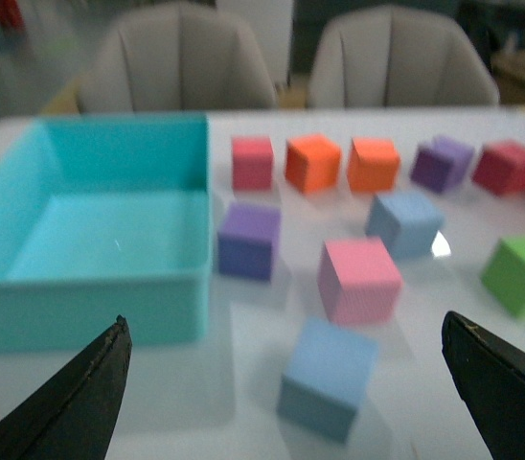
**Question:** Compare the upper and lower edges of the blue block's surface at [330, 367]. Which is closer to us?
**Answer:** the lower edge

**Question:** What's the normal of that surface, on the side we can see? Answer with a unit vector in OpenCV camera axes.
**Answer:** x=0.05, y=-0.78, z=-0.63

